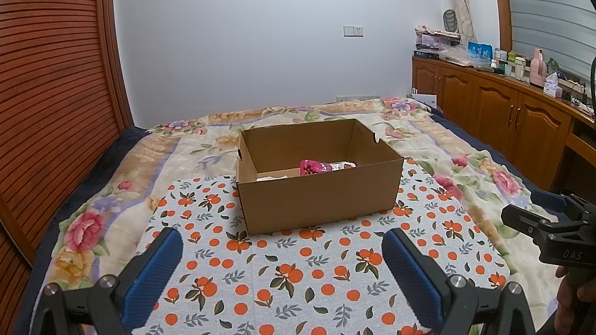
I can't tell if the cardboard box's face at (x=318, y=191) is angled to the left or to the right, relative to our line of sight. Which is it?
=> To the right
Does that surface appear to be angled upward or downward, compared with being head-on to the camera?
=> Downward
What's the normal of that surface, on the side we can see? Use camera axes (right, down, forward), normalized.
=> [0.21, 0.52, -0.83]
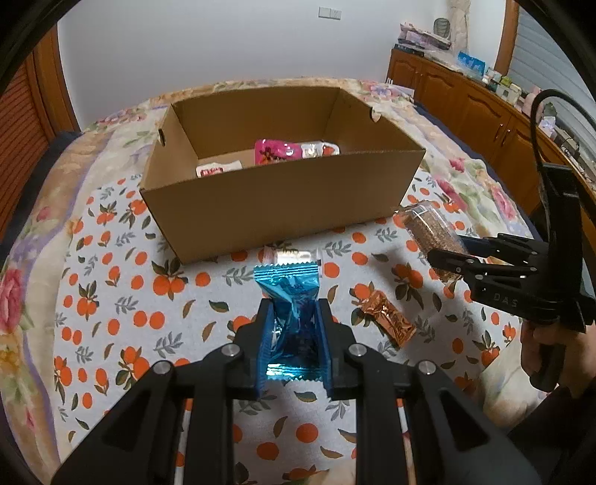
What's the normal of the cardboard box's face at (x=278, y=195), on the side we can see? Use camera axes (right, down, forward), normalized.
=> [0.33, 0.80, -0.50]
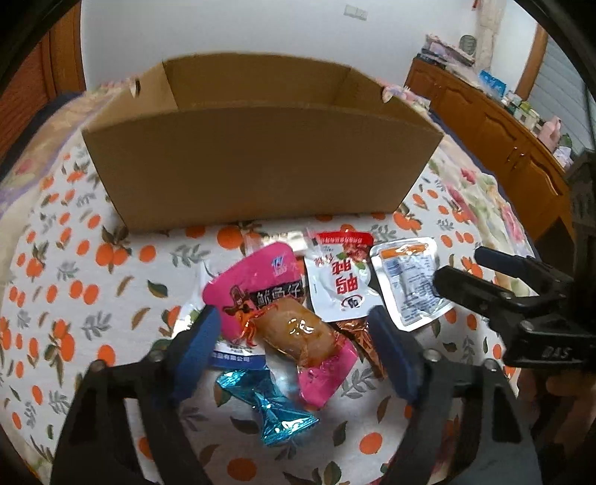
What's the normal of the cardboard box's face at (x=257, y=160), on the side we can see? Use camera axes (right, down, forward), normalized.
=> [0.23, 0.84, -0.48]
